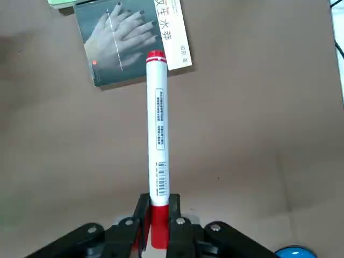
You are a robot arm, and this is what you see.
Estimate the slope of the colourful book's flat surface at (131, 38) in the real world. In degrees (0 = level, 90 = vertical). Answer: 2°
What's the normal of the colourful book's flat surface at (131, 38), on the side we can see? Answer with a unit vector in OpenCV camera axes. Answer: x=-0.04, y=0.15, z=-0.99
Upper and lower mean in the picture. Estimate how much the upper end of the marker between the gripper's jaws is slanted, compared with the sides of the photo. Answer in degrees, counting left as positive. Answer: 1
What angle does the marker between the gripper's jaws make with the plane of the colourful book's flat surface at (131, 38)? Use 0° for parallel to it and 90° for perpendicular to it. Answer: 12°
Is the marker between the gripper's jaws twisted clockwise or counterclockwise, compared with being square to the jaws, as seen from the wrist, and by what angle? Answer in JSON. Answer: {"direction": "counterclockwise", "degrees": 1}
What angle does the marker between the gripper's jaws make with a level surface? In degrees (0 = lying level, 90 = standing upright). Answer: 14°
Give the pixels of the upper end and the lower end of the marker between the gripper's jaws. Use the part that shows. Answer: (156, 50) and (160, 248)
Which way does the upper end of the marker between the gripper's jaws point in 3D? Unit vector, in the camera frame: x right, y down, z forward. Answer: x=-0.03, y=-1.00, z=0.07
